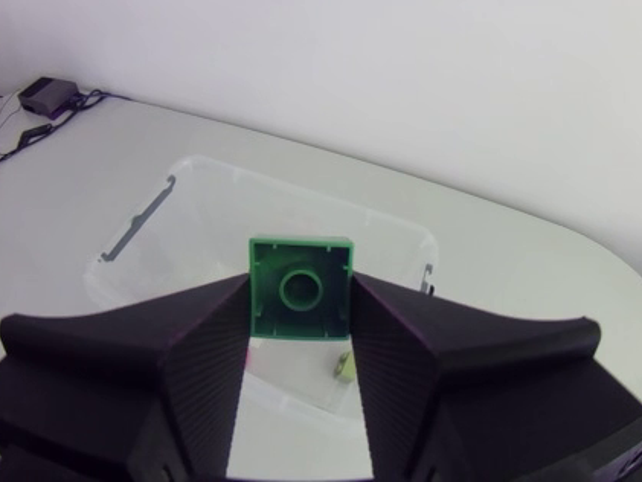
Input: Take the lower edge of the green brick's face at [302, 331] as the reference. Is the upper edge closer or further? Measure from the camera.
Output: Closer.
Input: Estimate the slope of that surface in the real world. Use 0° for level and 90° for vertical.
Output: 41 deg.
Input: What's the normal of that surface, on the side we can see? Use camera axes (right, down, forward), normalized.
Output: x=0.04, y=0.10, z=-0.99
